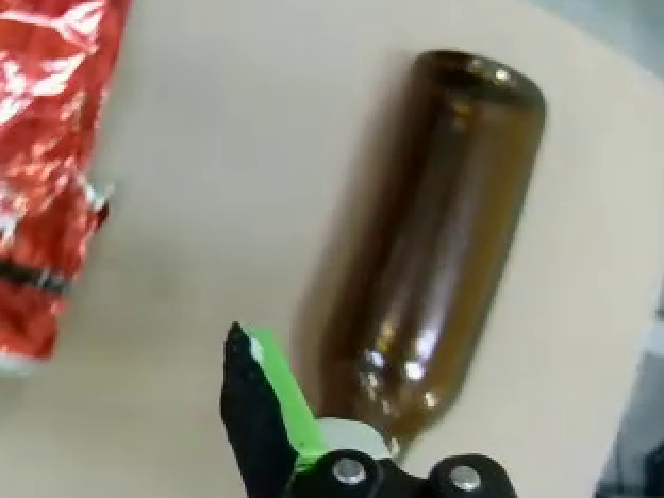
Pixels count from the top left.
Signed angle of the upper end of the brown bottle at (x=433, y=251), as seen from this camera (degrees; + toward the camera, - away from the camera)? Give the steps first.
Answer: Ends: upper (x=487, y=60); lower (x=361, y=436)
Axis, lower to upper (right, down, forward): (0.34, -0.94, 0.00)
Result: -2
